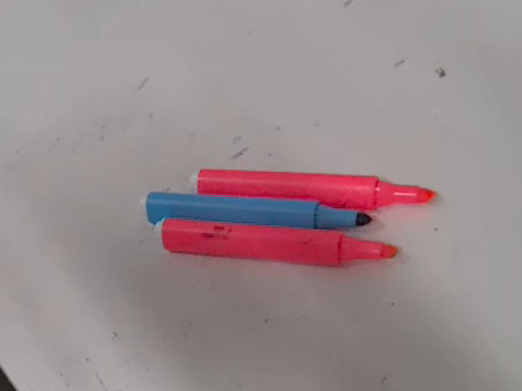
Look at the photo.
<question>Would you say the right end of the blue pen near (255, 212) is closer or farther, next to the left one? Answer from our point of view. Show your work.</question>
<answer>Ends: right (369, 220); left (145, 204)
Axis, left to right (right, down, forward): x=0.96, y=0.08, z=-0.27
Result: closer</answer>
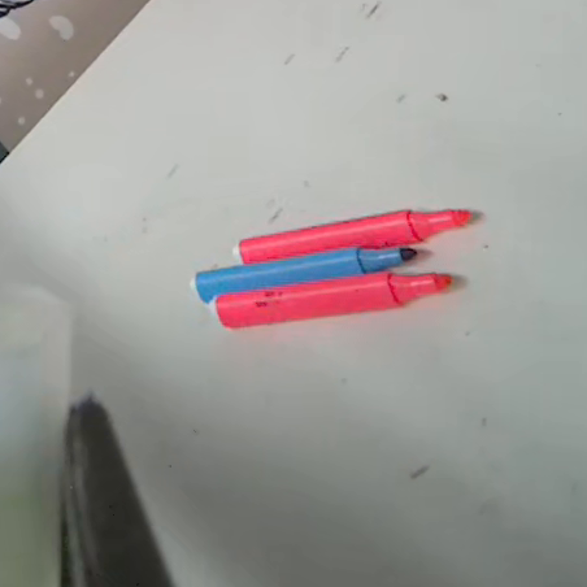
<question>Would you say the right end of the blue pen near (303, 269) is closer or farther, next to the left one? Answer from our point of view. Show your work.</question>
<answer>Ends: right (418, 253); left (194, 285)
Axis, left to right (right, down, forward): x=0.90, y=-0.16, z=-0.40
Result: closer</answer>
